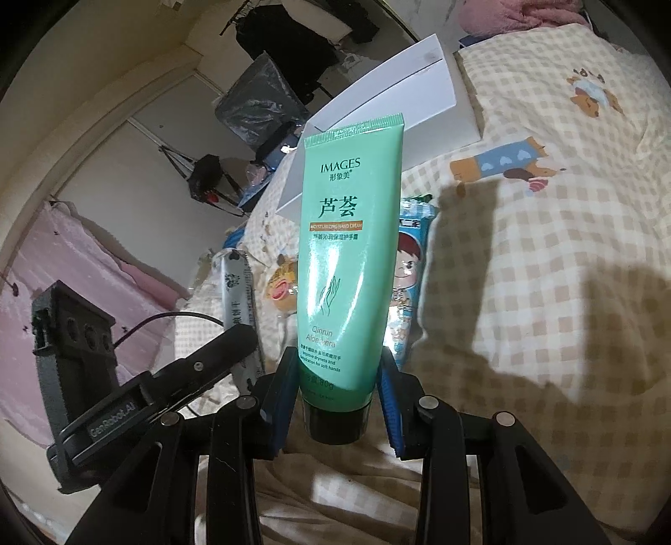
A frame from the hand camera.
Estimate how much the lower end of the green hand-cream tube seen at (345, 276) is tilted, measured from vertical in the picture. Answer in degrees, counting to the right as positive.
-3
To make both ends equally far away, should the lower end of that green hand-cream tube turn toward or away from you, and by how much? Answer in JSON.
{"turn": "toward", "degrees": 5}
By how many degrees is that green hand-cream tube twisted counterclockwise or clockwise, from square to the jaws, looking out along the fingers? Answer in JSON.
{"direction": "CW", "degrees": 3}
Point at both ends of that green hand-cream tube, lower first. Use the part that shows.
(334, 445) and (354, 108)
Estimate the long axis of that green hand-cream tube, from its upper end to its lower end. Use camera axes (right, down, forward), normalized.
[-0.06, 1.00, 0.05]
